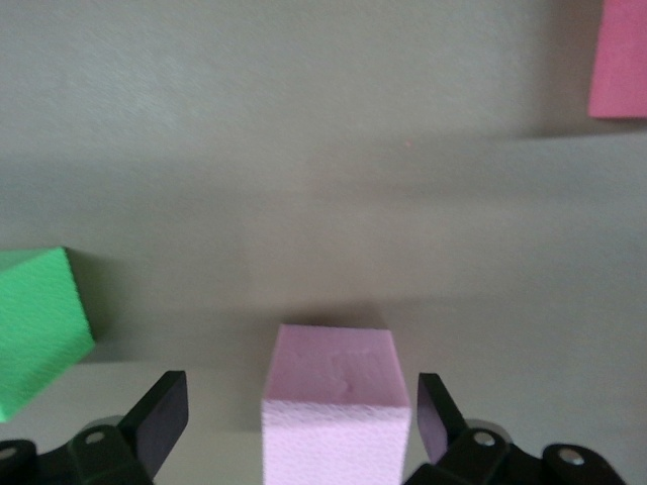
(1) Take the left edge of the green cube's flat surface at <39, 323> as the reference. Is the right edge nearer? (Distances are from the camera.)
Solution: Nope.
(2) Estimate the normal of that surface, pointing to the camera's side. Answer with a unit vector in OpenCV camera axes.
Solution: x=0.99, y=-0.09, z=-0.11
